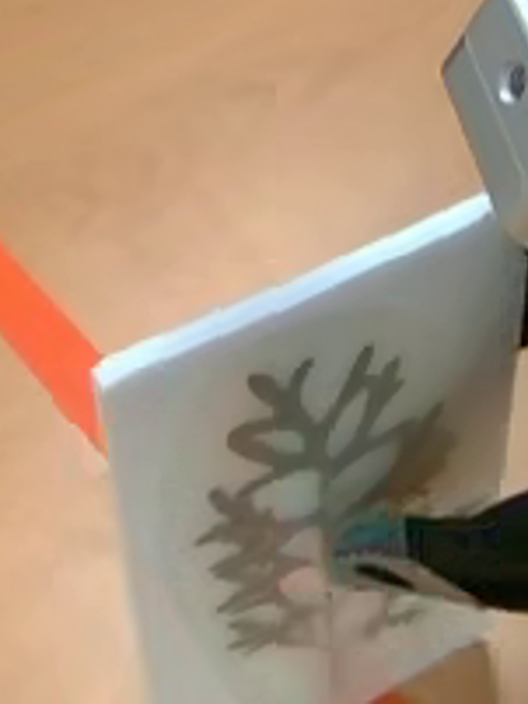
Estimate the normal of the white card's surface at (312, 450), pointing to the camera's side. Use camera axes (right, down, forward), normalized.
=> x=0.48, y=0.64, z=-0.60
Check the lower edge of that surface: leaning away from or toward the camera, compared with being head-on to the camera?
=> away
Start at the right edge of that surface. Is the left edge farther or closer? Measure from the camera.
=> closer
